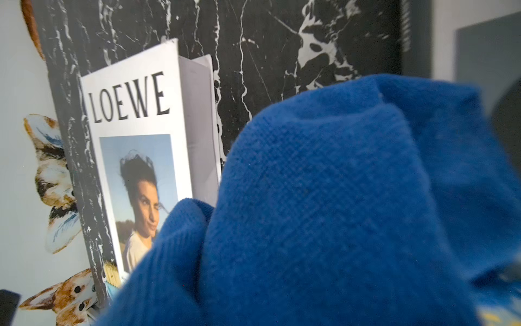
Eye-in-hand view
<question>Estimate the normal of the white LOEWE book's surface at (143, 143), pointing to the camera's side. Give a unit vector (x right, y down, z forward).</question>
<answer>x=-0.43, y=0.22, z=-0.88</answer>
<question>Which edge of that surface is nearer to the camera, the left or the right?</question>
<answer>right</answer>
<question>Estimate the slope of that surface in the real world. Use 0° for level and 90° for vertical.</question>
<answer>2°</answer>
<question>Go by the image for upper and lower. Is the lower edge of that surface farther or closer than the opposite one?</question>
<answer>farther</answer>
